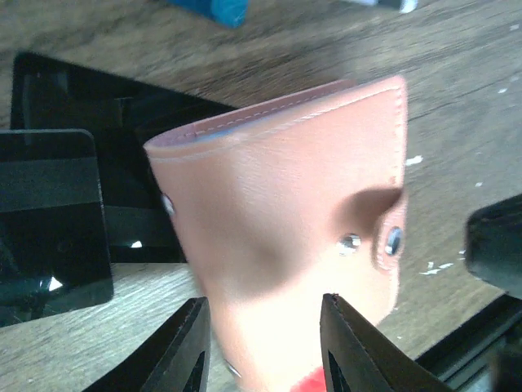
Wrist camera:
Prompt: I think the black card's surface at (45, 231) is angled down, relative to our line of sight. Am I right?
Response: Yes

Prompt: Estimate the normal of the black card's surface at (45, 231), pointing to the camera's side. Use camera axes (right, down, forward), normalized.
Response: [0.44, 0.35, -0.83]

